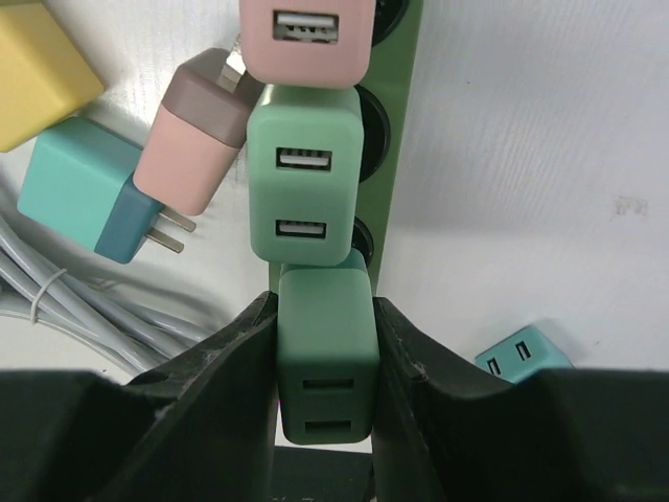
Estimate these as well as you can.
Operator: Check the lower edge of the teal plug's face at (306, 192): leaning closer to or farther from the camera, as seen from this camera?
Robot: farther
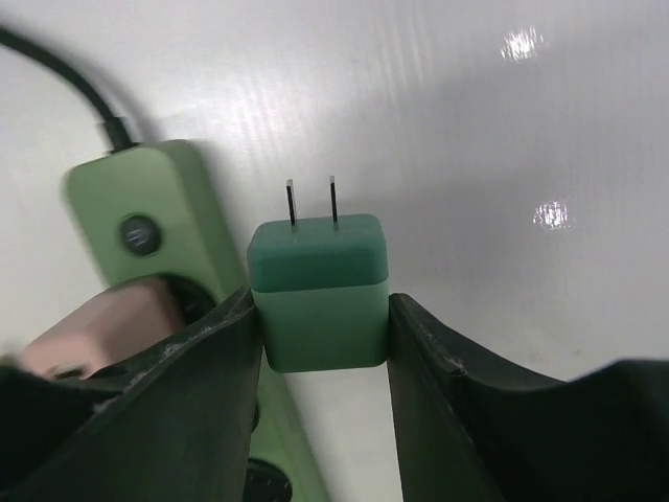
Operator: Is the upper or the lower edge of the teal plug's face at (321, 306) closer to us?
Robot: upper
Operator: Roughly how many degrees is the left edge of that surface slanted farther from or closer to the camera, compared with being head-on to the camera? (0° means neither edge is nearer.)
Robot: 1 degree farther
